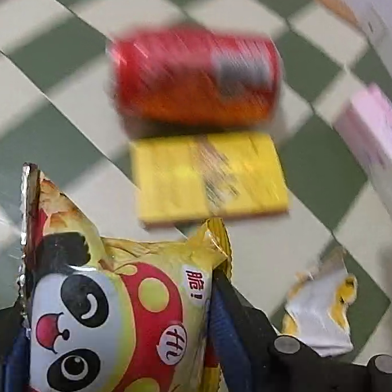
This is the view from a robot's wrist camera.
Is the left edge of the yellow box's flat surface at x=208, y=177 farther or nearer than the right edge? nearer
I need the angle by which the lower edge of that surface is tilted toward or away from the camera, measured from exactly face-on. toward by 22 degrees
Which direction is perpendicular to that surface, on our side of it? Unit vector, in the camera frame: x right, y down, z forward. [0.17, -0.32, -0.93]
